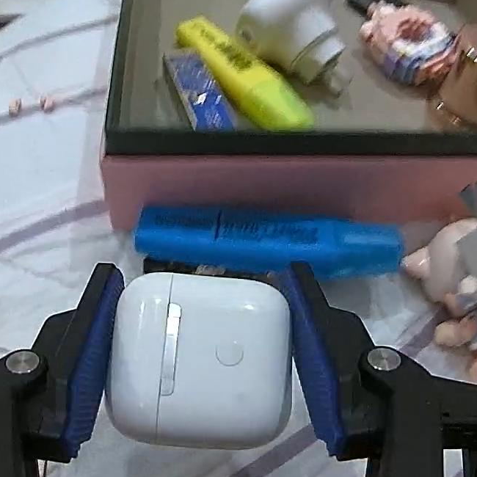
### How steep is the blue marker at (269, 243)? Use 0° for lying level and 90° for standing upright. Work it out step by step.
Ends: left (132, 230); right (405, 251)
Axis, right to left (right, down, forward): [-1.00, -0.09, -0.02]
Up: [0.14, -0.49, -0.86]
Result: 5°

